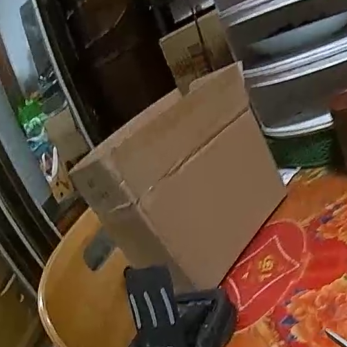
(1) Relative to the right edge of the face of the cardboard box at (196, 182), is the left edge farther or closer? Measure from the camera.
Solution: Closer.
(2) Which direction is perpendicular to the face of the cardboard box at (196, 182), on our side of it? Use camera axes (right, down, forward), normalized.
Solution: (0.58, -0.10, -0.81)
